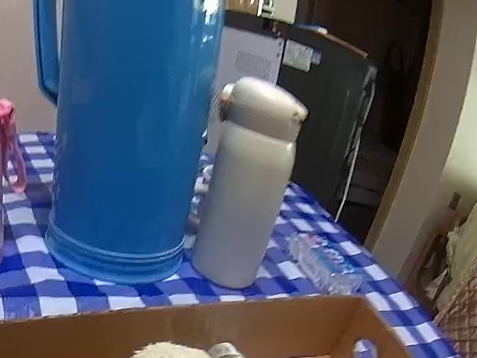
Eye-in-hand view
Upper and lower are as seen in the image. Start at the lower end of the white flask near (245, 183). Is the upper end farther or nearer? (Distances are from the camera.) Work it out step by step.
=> Ends: upper (266, 80); lower (217, 285)
Axis, lower to upper (right, down, forward): (0.25, -0.92, -0.29)
Result: nearer
